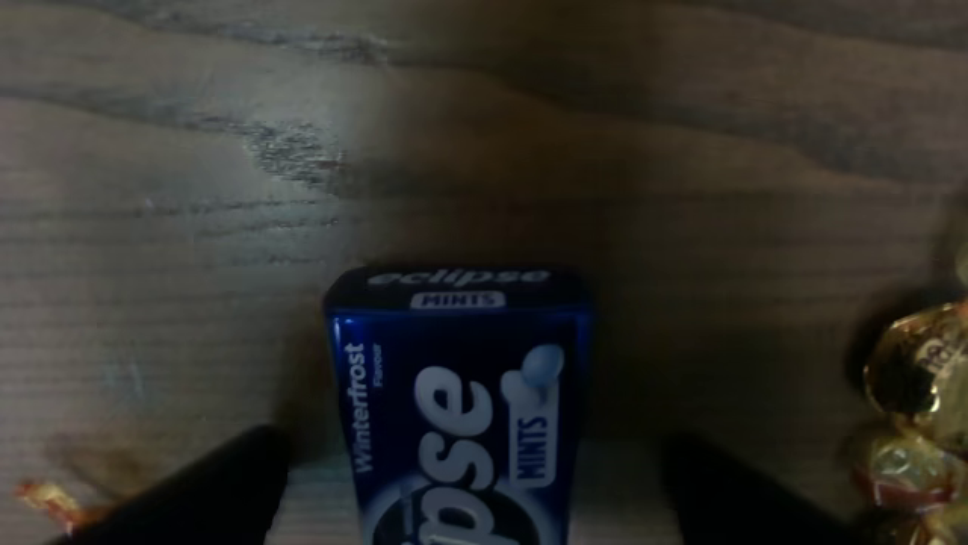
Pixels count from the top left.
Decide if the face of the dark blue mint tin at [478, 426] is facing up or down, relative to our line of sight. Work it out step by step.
Normal (right, down, forward): x=-0.02, y=0.27, z=-0.96
Result: Down
